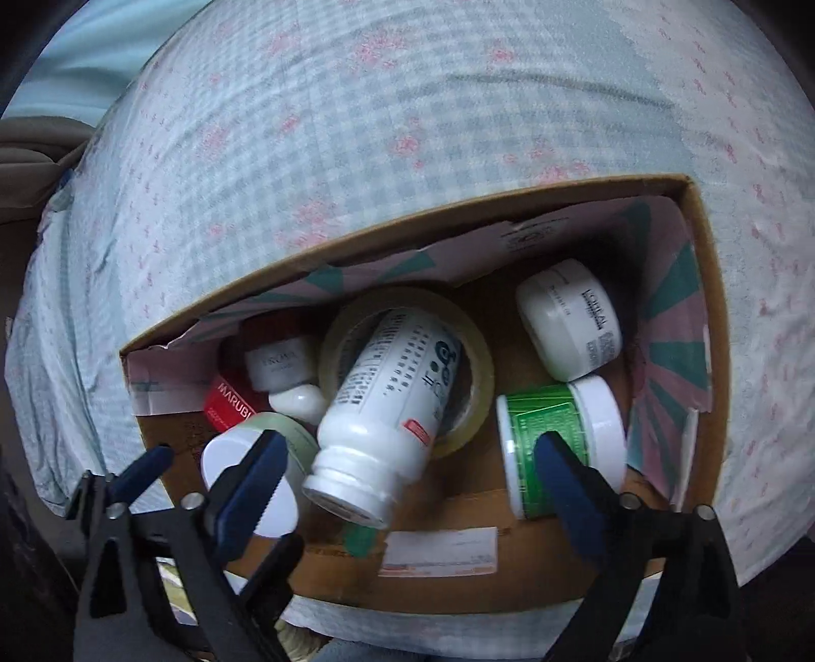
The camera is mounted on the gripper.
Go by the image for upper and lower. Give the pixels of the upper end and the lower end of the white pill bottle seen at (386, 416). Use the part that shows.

(432, 315) and (340, 517)

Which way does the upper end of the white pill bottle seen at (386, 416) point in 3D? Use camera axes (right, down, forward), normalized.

x=0.36, y=-0.73, z=0.58

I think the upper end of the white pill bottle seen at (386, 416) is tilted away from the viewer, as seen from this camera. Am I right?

Yes.

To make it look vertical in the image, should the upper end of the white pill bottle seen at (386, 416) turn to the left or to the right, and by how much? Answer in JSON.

{"turn": "left", "degrees": 24}

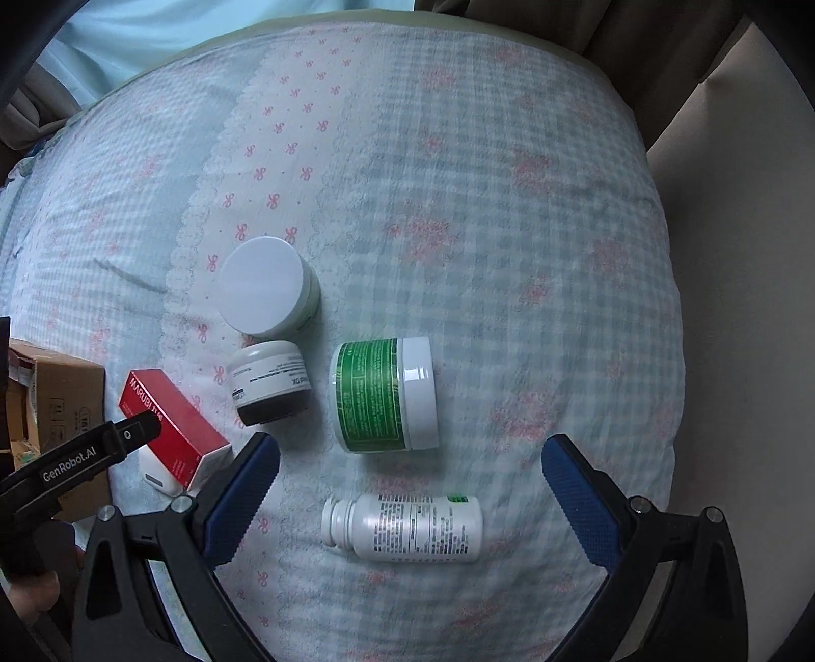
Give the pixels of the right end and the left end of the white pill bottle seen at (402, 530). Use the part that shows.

(483, 527) and (320, 525)

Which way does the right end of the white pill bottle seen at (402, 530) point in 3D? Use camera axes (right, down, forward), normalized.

x=1.00, y=-0.05, z=-0.07

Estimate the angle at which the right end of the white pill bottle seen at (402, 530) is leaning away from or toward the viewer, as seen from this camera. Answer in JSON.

{"direction": "toward", "degrees": 6}

